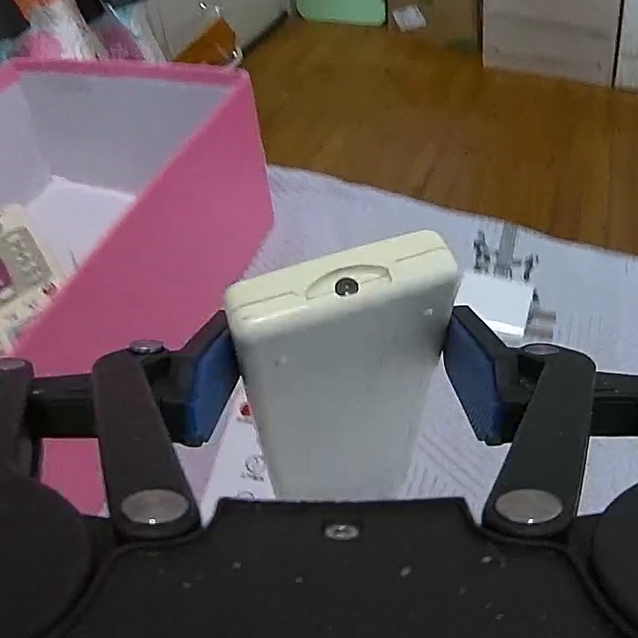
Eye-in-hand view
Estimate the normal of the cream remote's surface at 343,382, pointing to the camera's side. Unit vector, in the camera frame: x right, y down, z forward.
x=0.25, y=0.68, z=-0.69
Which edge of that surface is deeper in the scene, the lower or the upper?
the lower edge
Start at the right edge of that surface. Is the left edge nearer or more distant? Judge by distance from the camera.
nearer
